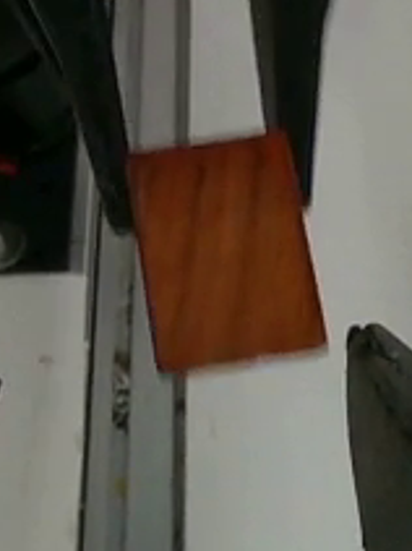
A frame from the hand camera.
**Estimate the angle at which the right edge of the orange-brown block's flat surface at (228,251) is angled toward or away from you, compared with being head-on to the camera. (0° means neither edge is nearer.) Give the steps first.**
Normal (right, down, forward): x=-0.08, y=-0.32, z=-0.94
Result: 4° toward

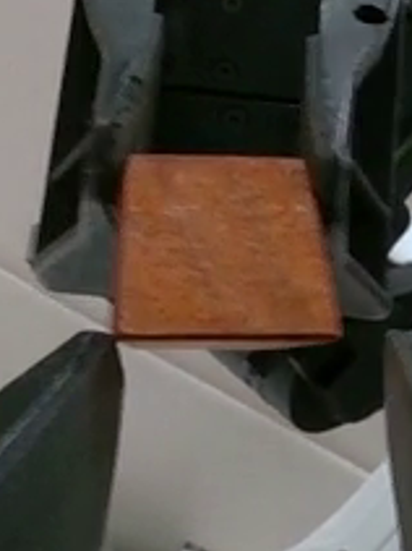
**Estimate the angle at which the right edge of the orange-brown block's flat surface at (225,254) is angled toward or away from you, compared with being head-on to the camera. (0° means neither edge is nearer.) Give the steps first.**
Normal (right, down, forward): x=0.00, y=-0.70, z=-0.71
Result: 1° away

